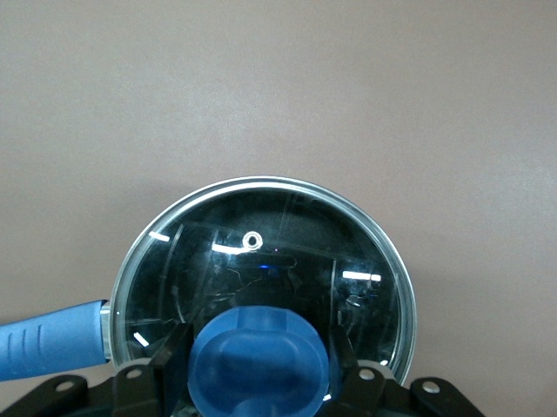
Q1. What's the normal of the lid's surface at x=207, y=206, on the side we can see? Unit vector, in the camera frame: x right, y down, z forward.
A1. [0.01, 0.07, -1.00]

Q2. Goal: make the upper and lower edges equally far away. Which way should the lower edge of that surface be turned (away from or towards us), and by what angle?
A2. Turn it 4 degrees towards us

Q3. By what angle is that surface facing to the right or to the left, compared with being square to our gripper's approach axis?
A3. 1 degree to the right

